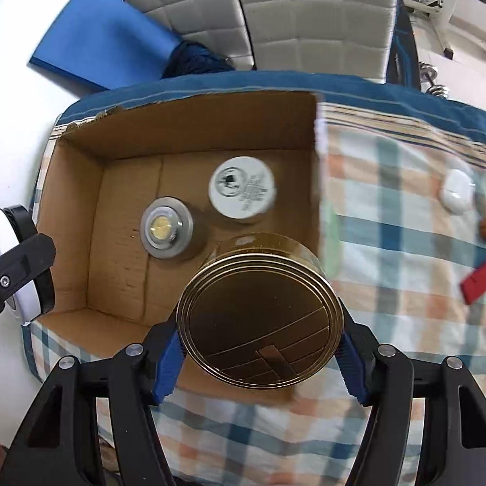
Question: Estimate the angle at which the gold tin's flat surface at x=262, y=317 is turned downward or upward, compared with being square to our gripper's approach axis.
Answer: up by 10 degrees

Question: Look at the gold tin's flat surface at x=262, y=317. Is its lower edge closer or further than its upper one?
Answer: further

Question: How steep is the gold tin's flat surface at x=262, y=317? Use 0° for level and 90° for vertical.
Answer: 15 degrees

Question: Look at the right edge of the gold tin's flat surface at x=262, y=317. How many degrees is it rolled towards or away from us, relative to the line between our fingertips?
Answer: towards by 4 degrees

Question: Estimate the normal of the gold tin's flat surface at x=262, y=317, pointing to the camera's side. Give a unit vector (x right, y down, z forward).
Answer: x=-0.12, y=0.11, z=-0.99

